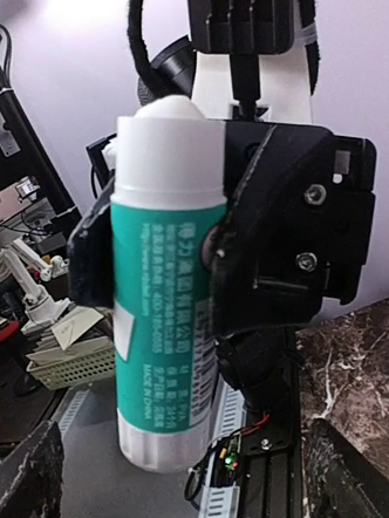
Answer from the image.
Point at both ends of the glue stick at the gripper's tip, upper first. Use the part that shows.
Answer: 167,96 and 163,471
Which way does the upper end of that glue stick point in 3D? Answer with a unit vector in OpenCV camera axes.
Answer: [0.03, -0.96, -0.29]
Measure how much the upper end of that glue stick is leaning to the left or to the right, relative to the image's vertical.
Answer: 1° to the right
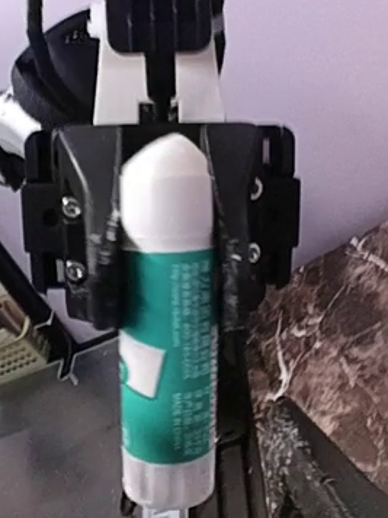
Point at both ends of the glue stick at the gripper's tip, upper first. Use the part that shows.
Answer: 165,134 and 168,508
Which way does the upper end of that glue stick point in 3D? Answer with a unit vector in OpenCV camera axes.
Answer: [-0.01, -0.99, -0.16]
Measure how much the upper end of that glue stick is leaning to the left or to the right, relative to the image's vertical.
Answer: 0°
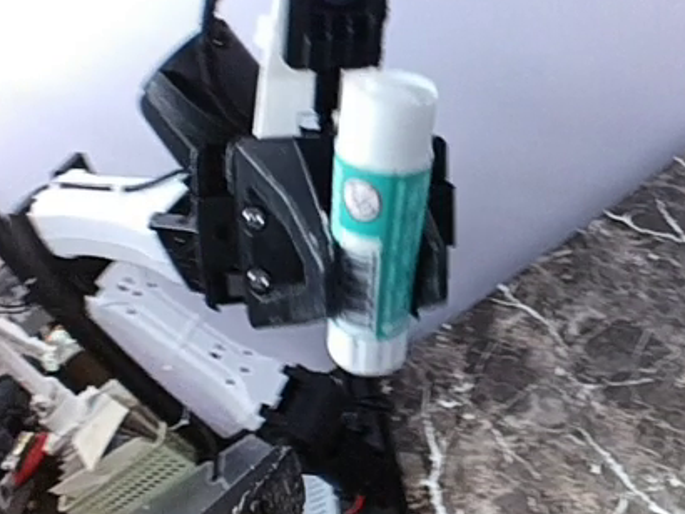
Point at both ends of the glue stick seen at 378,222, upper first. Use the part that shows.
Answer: 388,69 and 374,375
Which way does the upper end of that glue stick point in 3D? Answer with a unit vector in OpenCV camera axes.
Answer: [0.01, -0.86, -0.52]
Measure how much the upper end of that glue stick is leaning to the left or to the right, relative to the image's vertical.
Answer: 3° to the right
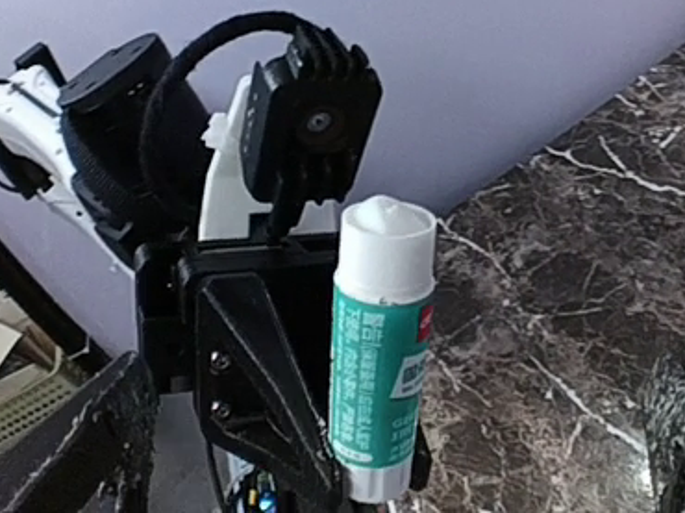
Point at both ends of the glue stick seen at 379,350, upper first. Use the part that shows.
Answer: 394,197 and 364,503
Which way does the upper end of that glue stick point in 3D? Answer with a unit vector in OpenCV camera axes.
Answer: [0.07, -0.90, -0.42]
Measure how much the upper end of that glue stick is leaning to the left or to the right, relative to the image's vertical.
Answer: 6° to the right
